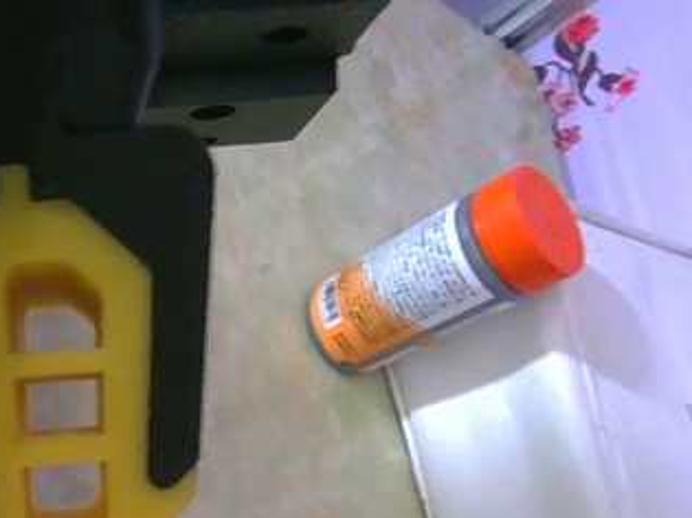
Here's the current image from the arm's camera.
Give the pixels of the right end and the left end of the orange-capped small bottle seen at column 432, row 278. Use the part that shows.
column 569, row 205 and column 314, row 342
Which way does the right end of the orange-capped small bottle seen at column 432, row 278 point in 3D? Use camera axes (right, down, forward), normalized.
(0.75, -0.46, -0.48)
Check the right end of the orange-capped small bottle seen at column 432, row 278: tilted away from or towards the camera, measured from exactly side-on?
towards the camera
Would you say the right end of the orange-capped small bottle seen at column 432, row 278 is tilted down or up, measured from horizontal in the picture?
up
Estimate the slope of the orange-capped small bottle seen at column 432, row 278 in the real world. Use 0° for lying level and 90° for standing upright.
89°
